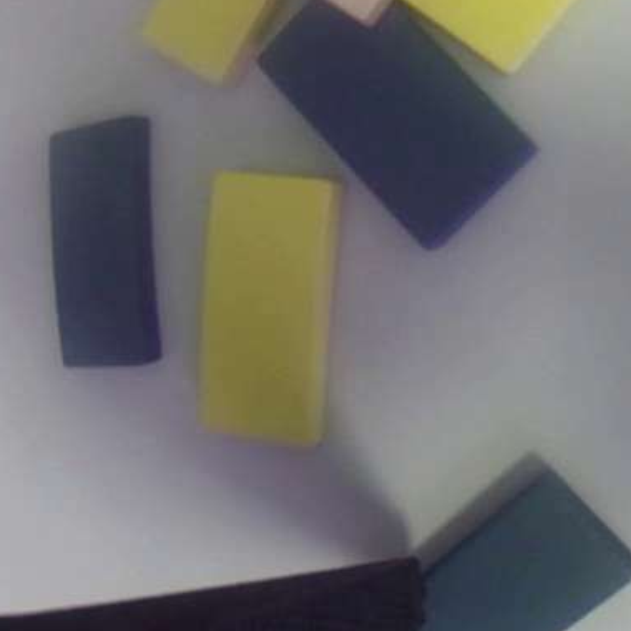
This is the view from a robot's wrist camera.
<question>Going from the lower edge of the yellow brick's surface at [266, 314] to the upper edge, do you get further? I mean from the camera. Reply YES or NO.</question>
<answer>NO</answer>
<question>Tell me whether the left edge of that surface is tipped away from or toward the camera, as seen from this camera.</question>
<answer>away from the camera</answer>
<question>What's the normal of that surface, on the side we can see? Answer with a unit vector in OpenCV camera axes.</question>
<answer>[-0.42, 0.16, -0.89]</answer>
